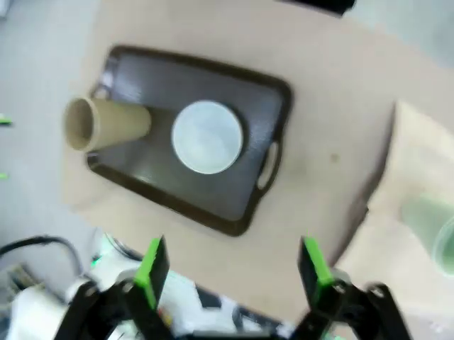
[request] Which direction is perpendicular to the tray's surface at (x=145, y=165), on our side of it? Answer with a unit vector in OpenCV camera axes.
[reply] [-0.28, 0.17, -0.94]
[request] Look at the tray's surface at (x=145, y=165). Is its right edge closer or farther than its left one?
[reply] Closer.
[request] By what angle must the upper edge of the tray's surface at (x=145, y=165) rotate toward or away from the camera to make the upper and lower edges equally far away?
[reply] Turn it 11° away from the camera.
